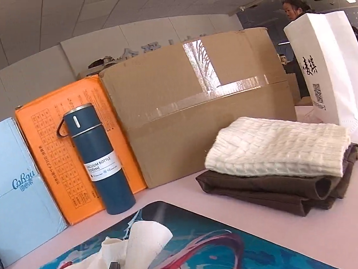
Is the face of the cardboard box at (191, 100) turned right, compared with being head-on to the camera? Yes.
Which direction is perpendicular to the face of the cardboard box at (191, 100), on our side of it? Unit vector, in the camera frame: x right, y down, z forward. (0.19, 0.09, -0.98)
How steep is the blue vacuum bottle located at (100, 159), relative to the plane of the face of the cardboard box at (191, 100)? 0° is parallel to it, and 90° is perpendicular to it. 1°.
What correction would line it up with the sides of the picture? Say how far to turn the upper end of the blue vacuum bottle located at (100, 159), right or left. Turn it right by 24°.
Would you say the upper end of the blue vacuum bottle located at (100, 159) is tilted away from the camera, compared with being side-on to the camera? No.
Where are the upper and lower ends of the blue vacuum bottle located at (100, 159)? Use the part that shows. (77, 107) and (123, 211)
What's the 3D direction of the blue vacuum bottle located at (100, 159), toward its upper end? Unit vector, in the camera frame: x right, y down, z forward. (-0.31, -0.94, -0.16)
